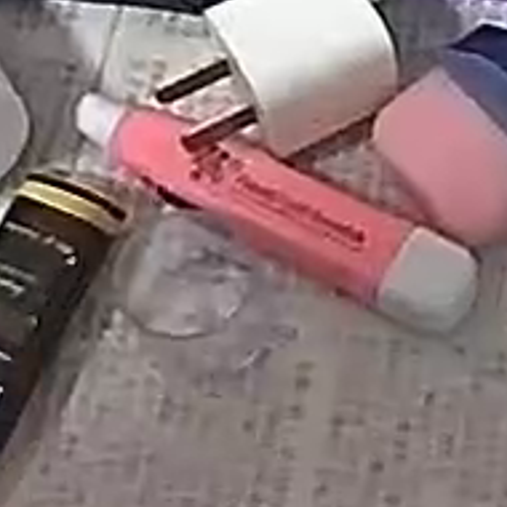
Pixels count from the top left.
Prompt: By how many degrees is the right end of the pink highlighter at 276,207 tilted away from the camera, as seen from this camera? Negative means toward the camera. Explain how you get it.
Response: Ends: right 475,304; left 80,104
Axis, left to right (right, down, forward): (0.82, 0.42, -0.39)
Result: -23

